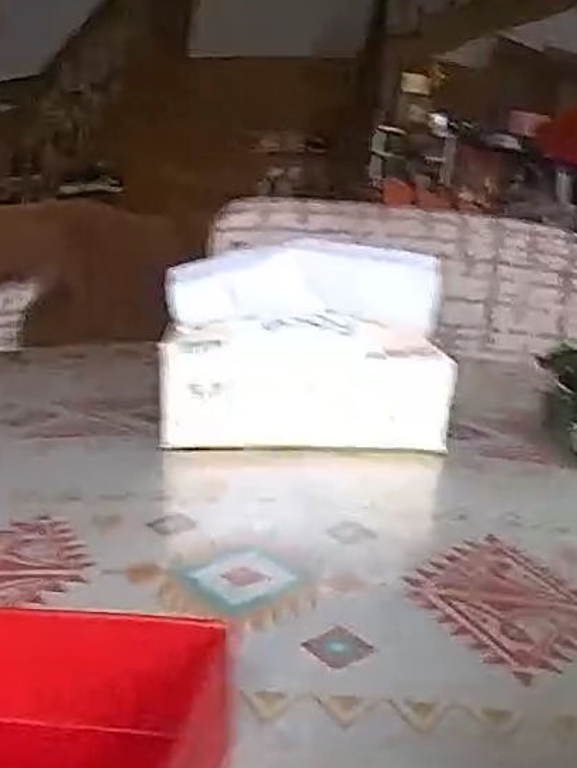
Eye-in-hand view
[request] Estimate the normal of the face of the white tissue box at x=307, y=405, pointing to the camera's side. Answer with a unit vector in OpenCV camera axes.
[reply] (0.08, 0.22, -0.97)
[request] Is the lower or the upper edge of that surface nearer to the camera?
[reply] Upper
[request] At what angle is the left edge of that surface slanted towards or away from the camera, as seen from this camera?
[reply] Towards by 6°
